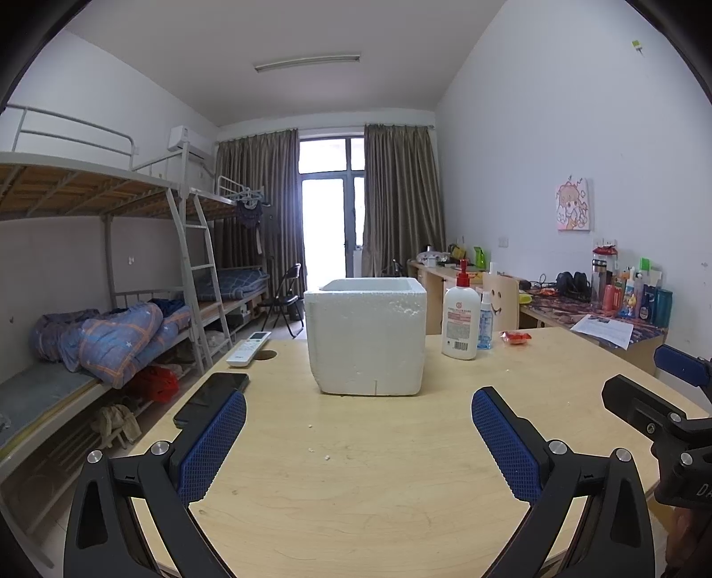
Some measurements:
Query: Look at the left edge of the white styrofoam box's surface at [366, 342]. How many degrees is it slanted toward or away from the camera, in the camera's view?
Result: Away by 4°.
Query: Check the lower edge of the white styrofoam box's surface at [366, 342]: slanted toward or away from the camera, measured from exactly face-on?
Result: Away.
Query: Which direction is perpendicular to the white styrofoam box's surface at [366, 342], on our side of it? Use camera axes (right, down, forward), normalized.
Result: (-0.10, 0.16, -0.98)
